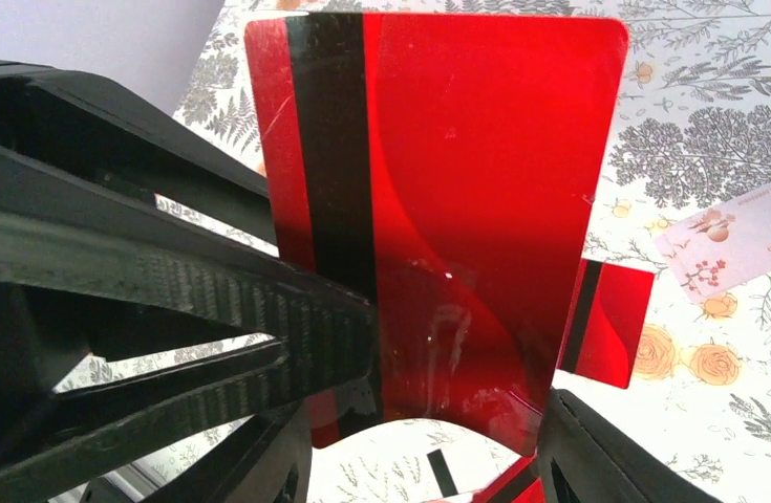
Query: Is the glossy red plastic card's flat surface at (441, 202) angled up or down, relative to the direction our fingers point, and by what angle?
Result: 2 degrees down.
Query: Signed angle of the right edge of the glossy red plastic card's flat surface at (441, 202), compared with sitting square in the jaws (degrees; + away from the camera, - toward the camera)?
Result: -3
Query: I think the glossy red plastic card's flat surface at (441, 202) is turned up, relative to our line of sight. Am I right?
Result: No.
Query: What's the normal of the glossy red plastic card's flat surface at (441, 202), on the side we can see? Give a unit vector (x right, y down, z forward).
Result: [-0.14, 0.46, -0.88]
